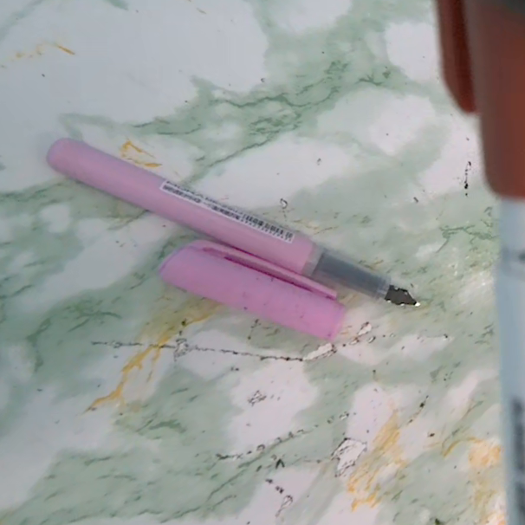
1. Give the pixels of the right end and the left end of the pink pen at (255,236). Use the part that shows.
(416,303) and (49,150)
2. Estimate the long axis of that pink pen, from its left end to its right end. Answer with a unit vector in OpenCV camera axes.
(0.92, 0.40, 0.02)
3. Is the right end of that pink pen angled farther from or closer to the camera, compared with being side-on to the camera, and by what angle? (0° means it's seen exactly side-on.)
0°
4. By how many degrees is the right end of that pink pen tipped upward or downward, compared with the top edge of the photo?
23° down
